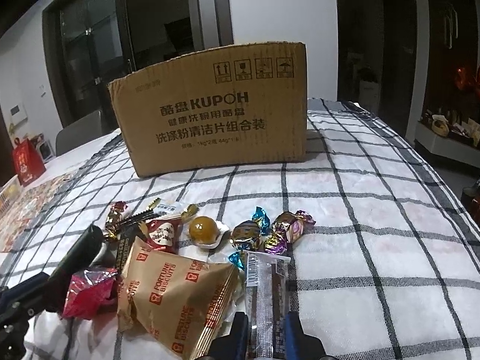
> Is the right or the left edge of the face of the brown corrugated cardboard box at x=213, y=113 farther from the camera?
the left edge
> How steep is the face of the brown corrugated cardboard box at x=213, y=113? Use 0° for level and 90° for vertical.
88°
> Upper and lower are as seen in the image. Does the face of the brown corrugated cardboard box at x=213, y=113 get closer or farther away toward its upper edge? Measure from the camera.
closer
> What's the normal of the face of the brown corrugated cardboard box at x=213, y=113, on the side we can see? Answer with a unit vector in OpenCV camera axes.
(-0.10, 0.54, -0.84)
